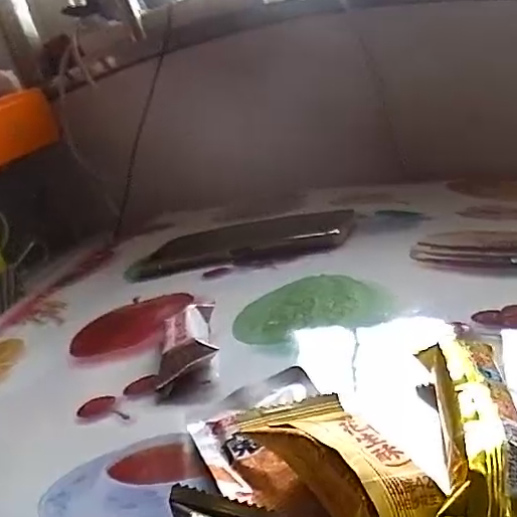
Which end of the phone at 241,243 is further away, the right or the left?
left

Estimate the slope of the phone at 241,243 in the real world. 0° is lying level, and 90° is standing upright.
1°

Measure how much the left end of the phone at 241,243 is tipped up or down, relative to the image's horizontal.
10° down

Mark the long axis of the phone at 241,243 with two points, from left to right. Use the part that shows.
126,267 and 358,227

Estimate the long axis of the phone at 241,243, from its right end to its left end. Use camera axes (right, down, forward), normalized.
(-0.93, 0.15, 0.34)

